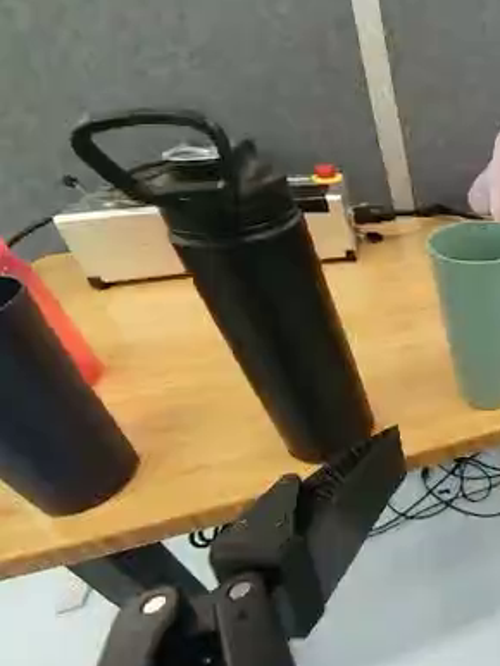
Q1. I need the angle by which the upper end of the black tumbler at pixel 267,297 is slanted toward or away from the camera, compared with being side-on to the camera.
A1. 32° toward.

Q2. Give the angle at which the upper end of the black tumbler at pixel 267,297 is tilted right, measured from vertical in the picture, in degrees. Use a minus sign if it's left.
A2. -26

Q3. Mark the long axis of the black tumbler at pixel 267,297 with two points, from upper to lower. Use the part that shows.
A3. 176,103 and 343,450

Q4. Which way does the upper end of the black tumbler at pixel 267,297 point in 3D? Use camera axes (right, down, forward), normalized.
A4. [-0.35, -0.78, -0.51]

